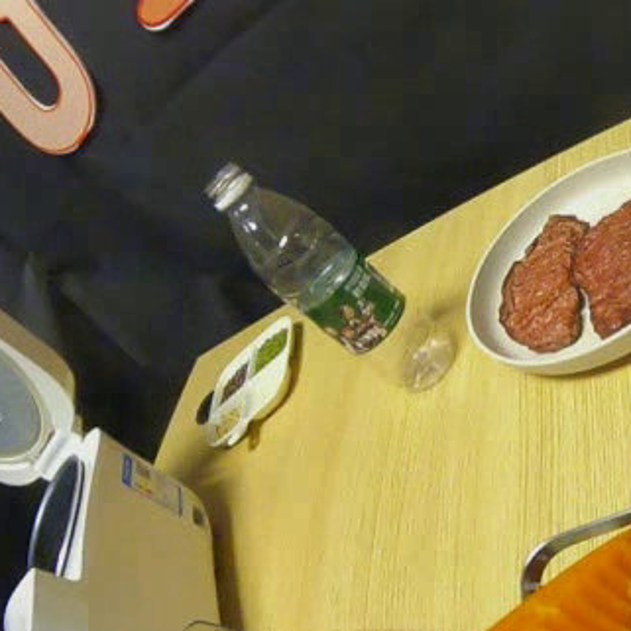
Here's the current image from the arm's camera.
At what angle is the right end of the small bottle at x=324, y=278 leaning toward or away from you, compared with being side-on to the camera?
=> away by 12°
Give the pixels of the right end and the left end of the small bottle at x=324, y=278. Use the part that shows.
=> x=442, y=375 and x=215, y=174
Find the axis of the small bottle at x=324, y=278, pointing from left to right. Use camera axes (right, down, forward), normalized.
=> x=0.73, y=0.64, z=0.23
